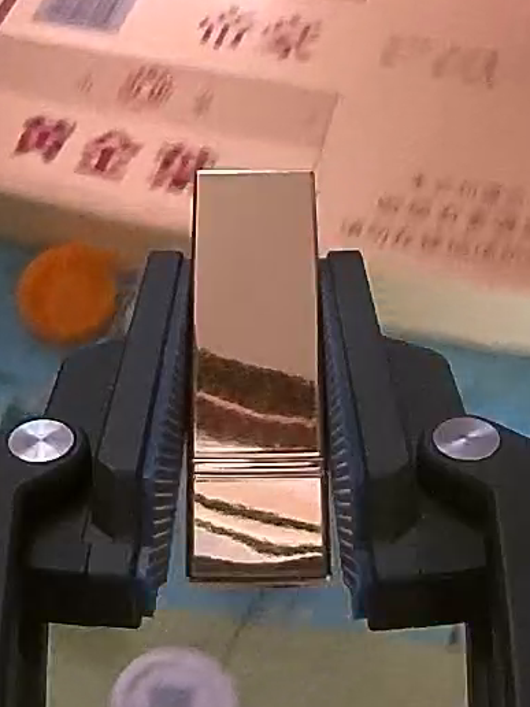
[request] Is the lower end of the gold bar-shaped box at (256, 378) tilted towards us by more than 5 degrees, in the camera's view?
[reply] Yes.
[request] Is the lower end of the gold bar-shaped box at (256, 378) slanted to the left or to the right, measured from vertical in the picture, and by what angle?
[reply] 1 degree right.
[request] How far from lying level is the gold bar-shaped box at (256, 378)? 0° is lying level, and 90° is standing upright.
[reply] 11 degrees.
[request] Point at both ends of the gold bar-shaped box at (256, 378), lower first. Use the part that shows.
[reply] (260, 585) and (253, 168)
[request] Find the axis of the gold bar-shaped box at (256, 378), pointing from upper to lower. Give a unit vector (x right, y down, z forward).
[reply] [0.02, 0.95, -0.30]
